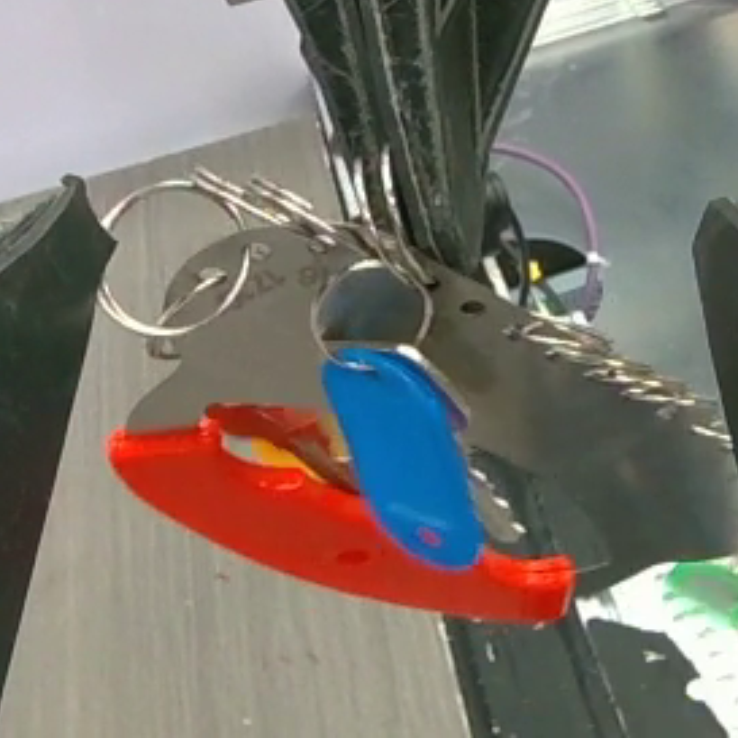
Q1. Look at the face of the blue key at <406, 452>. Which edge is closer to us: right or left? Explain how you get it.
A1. Normal (right, down, forward): [-0.28, 0.61, -0.74]
Result: Right.

